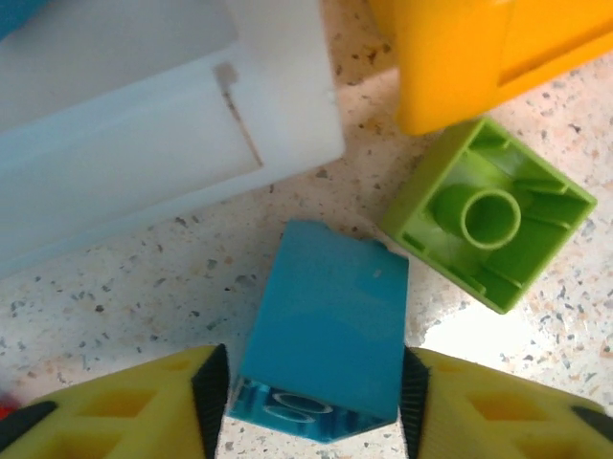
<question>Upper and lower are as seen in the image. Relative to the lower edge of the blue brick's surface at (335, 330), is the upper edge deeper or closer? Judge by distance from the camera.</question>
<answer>deeper</answer>
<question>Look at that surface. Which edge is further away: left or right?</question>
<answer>the right edge</answer>
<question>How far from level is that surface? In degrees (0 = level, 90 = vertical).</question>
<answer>49°</answer>
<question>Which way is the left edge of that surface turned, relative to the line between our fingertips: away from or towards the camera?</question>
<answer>towards the camera</answer>
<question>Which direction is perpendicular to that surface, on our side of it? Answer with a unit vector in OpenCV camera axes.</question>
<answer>(0.29, -0.57, -0.77)</answer>
